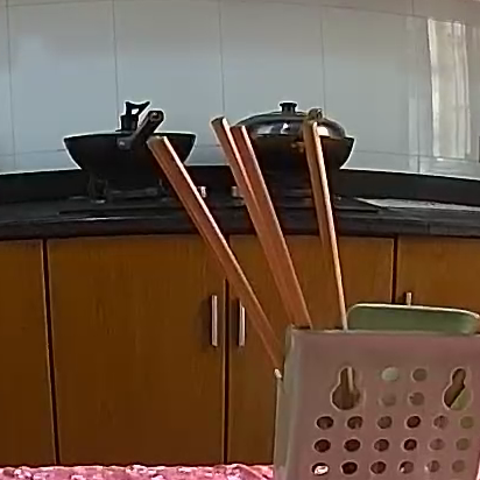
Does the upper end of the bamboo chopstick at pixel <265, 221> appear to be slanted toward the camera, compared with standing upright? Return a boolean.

True

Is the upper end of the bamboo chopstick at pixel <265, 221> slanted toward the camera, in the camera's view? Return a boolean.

True

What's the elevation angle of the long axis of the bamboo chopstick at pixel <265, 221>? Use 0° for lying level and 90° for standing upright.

59 degrees.

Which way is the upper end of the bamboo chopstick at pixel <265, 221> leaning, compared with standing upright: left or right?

Left.

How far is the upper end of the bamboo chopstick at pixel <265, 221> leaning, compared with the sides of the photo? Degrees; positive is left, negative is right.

20

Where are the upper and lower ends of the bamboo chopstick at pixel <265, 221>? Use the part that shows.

<224, 114> and <302, 329>

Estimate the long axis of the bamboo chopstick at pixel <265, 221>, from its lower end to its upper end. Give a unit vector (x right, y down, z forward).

x=-0.31, y=-0.82, z=-0.47

